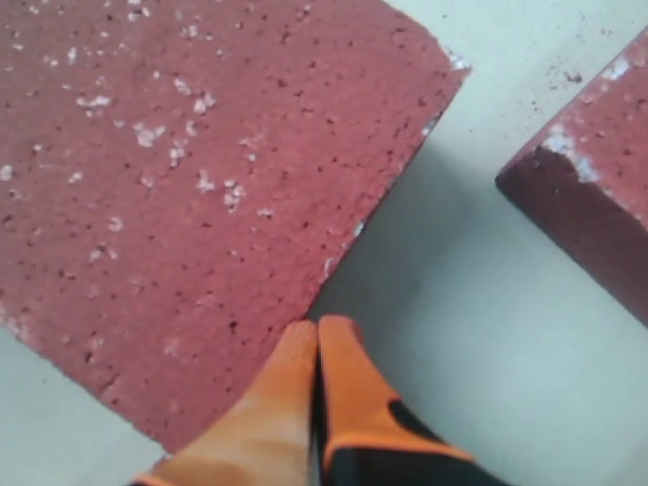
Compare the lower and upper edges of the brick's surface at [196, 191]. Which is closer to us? The lower edge
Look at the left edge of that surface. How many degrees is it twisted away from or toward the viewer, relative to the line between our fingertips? Away from the viewer by 3°
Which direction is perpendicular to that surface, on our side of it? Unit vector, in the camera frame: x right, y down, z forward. [-0.03, -0.09, -1.00]
